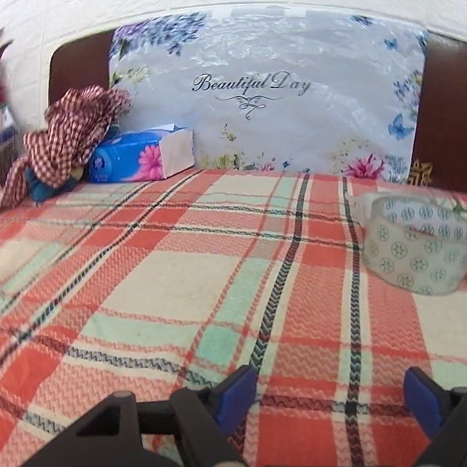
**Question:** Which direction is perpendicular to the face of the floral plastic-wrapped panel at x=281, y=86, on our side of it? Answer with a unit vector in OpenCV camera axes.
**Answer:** (-0.25, 0.38, -0.89)

